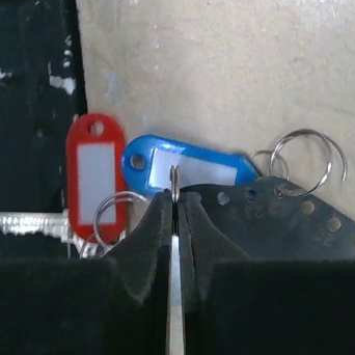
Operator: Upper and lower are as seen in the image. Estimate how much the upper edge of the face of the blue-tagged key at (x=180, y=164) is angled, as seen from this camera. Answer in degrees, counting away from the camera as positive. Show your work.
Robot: Normal (right, down, forward): (-0.24, 0.14, -0.96)
Result: -7
